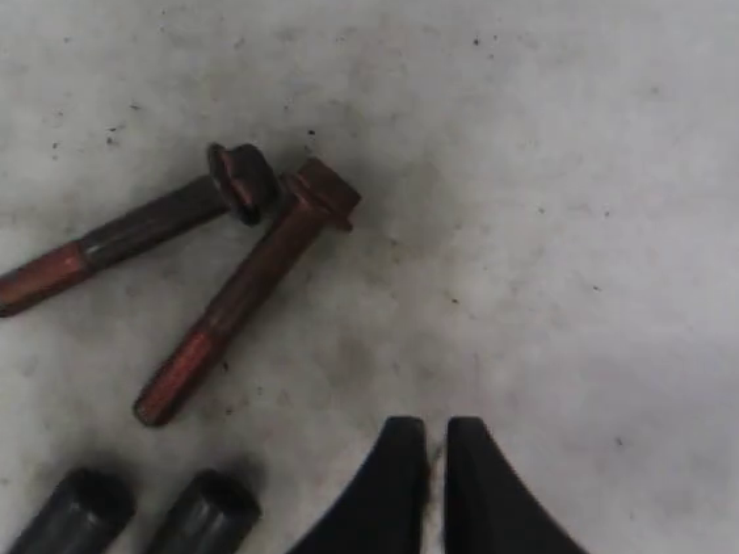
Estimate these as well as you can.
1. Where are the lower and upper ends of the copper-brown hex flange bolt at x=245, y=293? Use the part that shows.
x=141, y=421 and x=339, y=176
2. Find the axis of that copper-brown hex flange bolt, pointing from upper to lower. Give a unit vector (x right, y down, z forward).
[-0.62, 0.78, 0.05]
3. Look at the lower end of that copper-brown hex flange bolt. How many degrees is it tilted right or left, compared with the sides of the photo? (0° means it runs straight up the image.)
39° left
